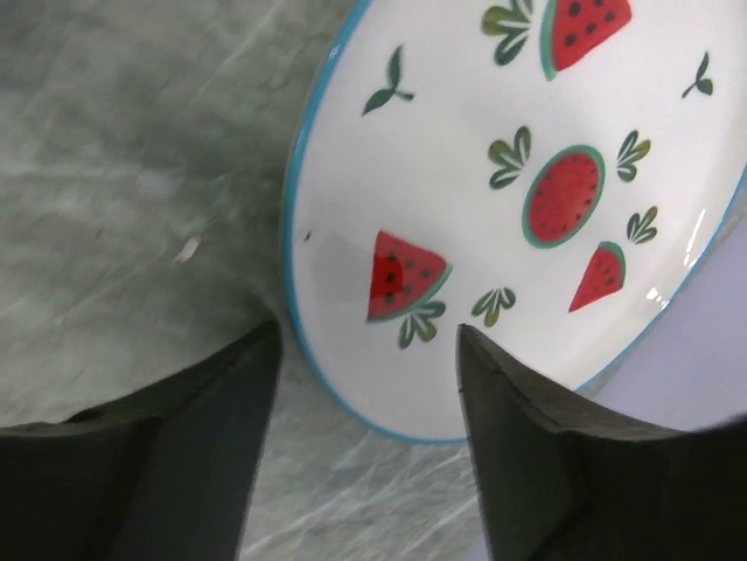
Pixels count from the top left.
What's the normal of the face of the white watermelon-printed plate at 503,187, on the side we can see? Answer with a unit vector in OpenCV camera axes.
x=0.43, y=0.46, z=-0.78

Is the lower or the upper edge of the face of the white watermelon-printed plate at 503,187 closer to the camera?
Upper

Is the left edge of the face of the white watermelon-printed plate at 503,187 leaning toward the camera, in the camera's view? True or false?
True

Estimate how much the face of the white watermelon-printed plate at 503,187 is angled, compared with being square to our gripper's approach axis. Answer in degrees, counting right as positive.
28

